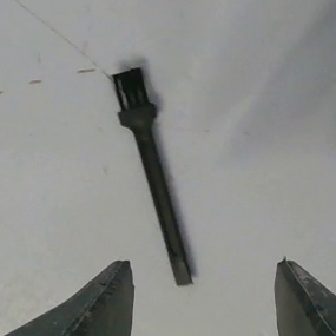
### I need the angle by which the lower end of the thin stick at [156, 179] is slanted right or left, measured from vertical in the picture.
Right by 16°

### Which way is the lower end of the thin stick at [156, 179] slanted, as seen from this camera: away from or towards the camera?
Away from the camera

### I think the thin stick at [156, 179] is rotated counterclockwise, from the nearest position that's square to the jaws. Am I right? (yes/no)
Yes

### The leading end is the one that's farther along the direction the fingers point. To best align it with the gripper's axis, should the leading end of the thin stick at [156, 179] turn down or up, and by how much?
Turn it down by 56°

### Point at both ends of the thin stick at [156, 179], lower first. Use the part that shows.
[186, 285] and [125, 69]

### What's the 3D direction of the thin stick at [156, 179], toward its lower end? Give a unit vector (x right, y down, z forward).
[0.26, 0.95, 0.18]

